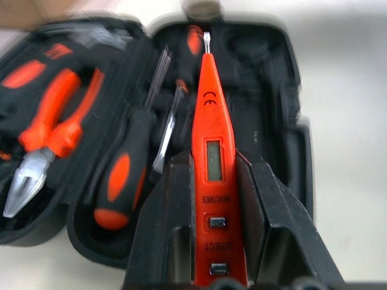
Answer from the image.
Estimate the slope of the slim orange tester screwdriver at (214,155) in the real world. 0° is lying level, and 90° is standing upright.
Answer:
5°
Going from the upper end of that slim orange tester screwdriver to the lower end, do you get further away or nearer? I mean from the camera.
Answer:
Nearer
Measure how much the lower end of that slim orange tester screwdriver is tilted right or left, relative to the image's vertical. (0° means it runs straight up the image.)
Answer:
4° right
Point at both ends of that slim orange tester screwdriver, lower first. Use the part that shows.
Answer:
(221,285) and (206,32)
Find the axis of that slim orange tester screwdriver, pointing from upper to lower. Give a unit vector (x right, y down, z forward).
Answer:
x=0.01, y=0.88, z=-0.48
